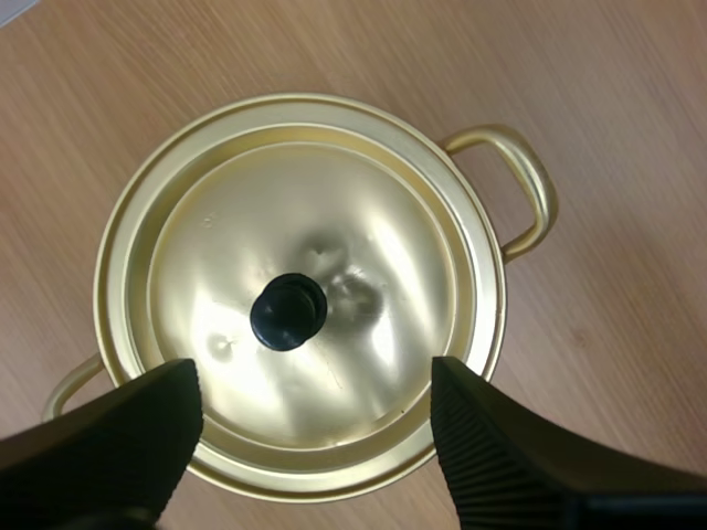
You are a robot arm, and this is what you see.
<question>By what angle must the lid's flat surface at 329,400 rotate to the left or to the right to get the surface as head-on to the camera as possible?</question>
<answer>turn it to the right by 7 degrees</answer>
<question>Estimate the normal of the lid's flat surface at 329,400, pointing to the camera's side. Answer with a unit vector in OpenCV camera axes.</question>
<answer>(-0.06, 0.03, -1.00)</answer>
